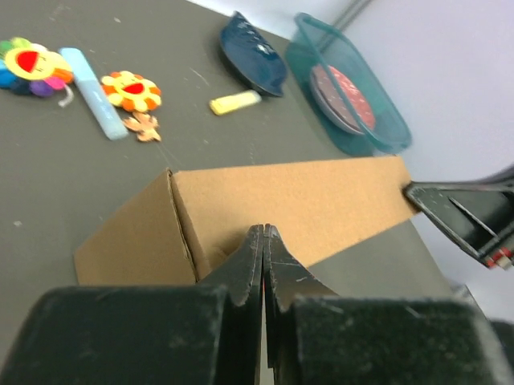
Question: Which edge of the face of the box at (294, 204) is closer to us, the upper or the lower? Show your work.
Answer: Normal (right, down, forward): x=0.61, y=-0.41, z=-0.68
Result: the lower edge

